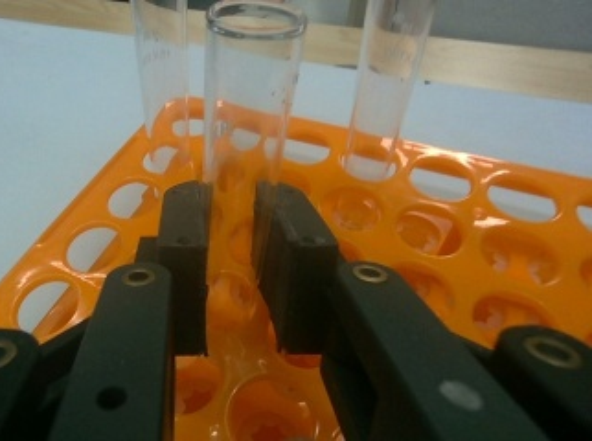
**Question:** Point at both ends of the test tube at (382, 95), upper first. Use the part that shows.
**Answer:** (403, 0) and (364, 178)

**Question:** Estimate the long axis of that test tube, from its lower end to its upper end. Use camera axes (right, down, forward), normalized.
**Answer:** (0.00, -0.54, -0.84)

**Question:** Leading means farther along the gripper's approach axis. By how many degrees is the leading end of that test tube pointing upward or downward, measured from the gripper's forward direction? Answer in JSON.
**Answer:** {"direction": "down", "degrees": 50}

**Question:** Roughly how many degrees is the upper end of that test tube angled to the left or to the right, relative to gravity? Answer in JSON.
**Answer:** {"direction": "left", "degrees": 3}

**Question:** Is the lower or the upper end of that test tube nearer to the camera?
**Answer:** upper

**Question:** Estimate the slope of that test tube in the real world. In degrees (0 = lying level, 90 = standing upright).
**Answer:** 81°

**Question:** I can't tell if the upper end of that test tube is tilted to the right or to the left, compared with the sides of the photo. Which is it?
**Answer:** right

